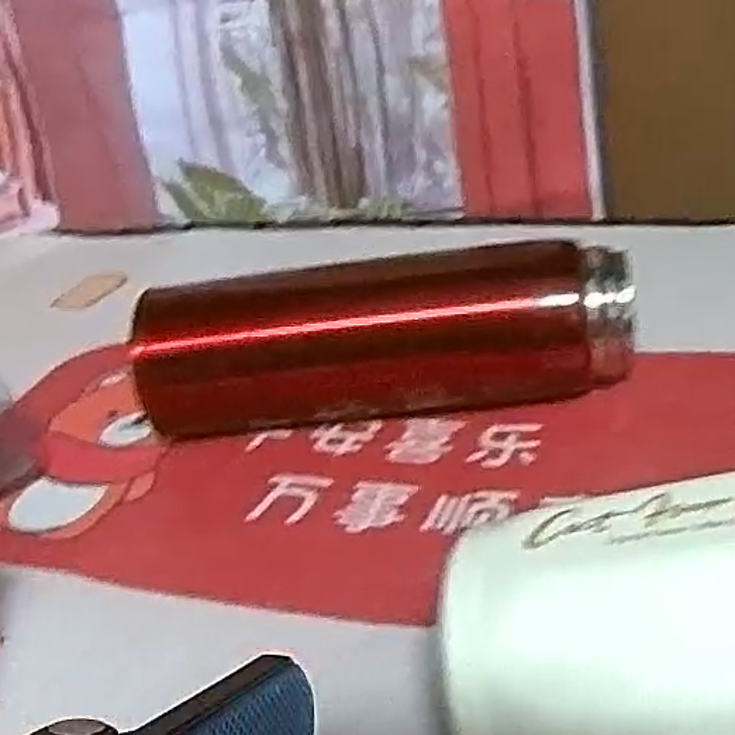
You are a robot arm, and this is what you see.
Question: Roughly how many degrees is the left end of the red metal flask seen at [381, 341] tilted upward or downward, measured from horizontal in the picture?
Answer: 7 deg down

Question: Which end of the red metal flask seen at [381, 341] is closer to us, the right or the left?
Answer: right

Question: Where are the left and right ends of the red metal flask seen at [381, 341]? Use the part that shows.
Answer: [130, 374] and [635, 312]

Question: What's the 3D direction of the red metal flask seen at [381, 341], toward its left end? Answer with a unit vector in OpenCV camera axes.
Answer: (-0.97, 0.11, 0.21)

